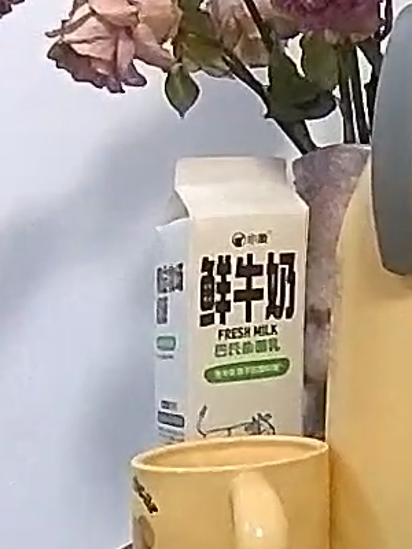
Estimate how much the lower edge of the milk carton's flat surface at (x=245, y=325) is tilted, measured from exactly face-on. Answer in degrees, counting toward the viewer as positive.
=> 0
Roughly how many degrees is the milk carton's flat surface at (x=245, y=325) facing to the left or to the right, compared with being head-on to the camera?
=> To the right by 18 deg.
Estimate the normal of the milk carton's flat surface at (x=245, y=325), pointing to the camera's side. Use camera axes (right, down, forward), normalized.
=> (0.28, -0.05, -0.96)
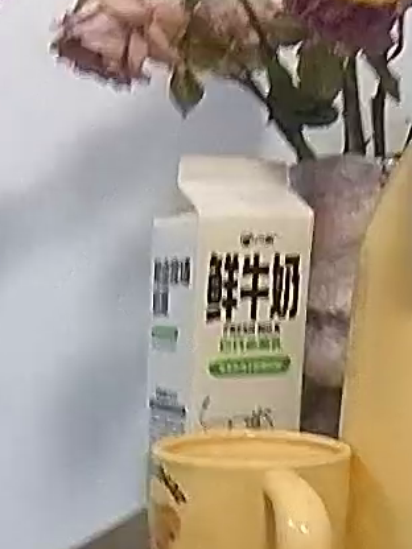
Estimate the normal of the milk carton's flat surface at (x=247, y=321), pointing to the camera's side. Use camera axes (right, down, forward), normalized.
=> (0.38, -0.02, -0.92)
